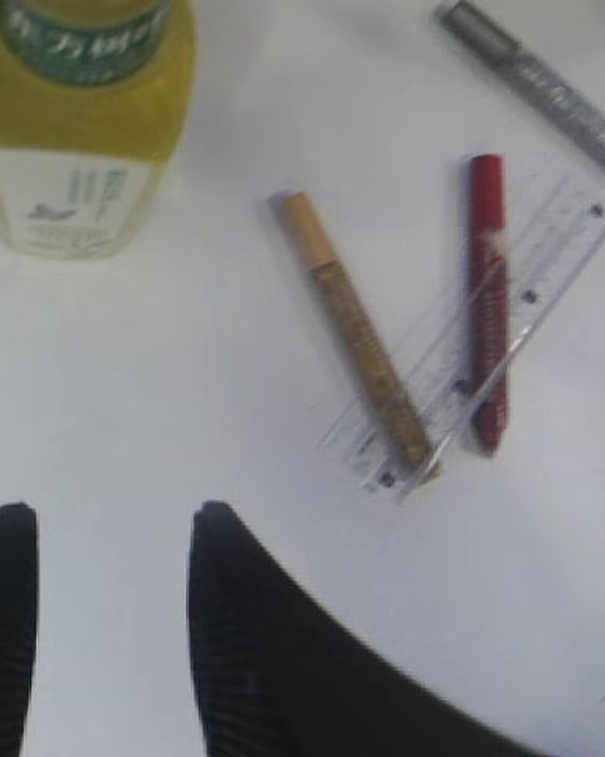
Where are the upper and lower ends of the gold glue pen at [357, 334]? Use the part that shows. [290, 196] and [428, 479]
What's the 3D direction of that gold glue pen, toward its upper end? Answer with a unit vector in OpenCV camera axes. x=-0.41, y=-0.91, z=-0.07
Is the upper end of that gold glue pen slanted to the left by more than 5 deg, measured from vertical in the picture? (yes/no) yes
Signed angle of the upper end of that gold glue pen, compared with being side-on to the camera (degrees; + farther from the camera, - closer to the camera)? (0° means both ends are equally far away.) -3
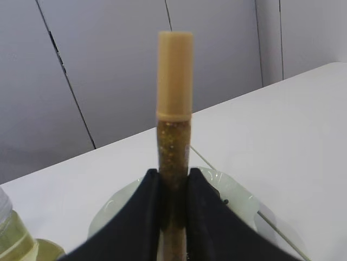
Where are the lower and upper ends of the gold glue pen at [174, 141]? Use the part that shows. [173, 260] and [174, 31]
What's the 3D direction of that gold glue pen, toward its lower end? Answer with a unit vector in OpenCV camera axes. x=0.00, y=0.95, z=0.32
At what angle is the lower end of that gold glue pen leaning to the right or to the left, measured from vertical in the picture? 0 deg
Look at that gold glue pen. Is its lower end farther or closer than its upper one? farther
